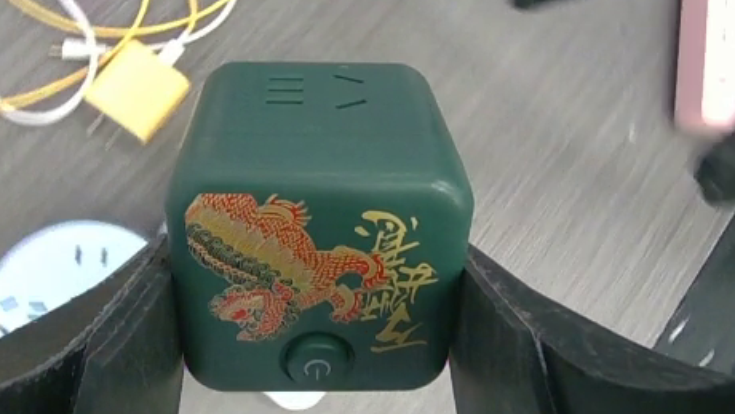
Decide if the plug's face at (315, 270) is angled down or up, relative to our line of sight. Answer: Down
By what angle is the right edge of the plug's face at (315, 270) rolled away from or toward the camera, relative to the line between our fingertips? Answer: Away by 2 deg
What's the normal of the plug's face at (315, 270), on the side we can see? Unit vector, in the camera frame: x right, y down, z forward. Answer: x=0.09, y=0.51, z=-0.85
